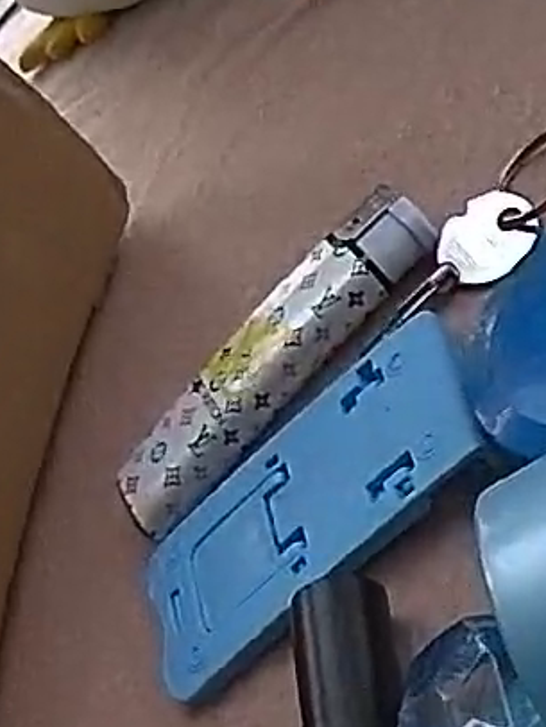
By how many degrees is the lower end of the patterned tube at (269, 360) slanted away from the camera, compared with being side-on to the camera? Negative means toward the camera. 5
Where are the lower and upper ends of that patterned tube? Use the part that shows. (133, 525) and (419, 206)
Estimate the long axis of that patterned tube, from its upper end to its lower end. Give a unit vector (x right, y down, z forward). x=-0.69, y=0.72, z=0.09
